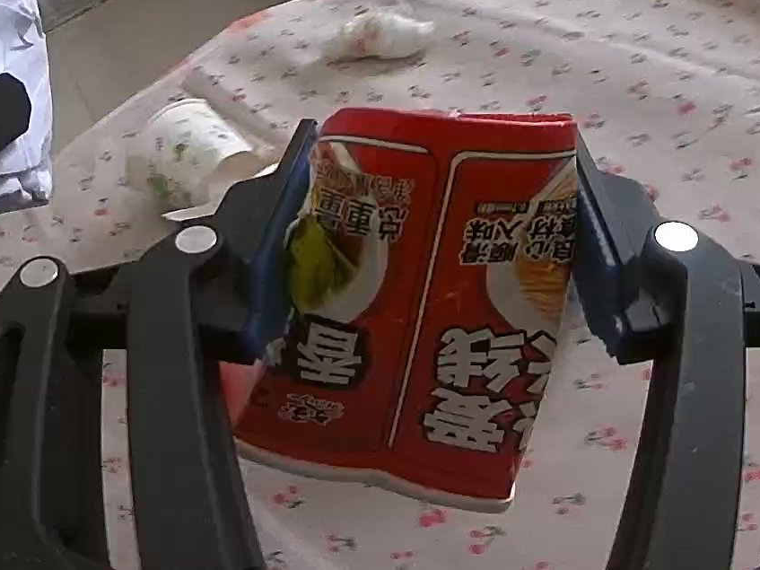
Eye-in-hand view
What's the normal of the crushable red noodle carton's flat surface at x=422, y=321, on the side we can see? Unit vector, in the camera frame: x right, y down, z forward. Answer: (-0.09, 0.29, -0.95)
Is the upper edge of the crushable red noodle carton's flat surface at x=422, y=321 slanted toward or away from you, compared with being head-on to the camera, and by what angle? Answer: toward by 20°
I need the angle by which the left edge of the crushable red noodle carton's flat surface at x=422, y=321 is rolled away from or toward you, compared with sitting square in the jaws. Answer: toward by 1°
